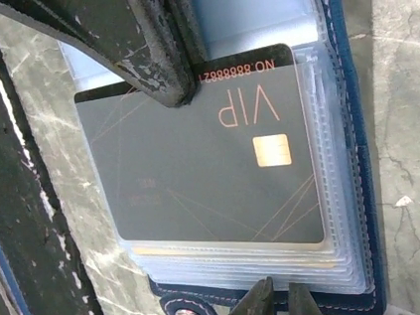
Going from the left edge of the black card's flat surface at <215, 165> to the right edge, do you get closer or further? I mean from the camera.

Closer

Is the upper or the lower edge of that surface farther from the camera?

The lower edge

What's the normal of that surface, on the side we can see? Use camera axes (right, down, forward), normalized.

(-0.56, 0.25, -0.79)

